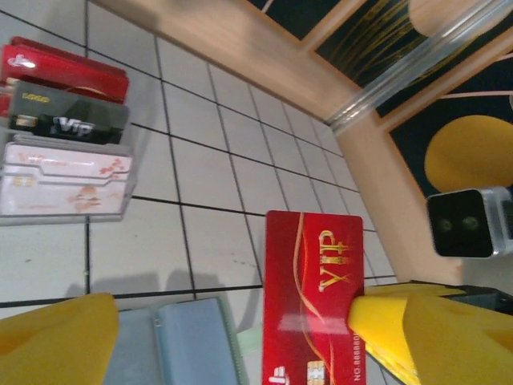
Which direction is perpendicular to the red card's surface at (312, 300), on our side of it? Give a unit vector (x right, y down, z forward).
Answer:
x=0.25, y=-0.14, z=-0.96
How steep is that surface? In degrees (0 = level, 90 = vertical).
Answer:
38°.
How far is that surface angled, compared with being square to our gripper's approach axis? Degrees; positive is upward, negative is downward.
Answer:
35
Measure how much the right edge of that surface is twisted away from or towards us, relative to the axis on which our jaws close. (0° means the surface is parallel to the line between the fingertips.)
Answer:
14° away.
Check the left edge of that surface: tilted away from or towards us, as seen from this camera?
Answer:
Towards.
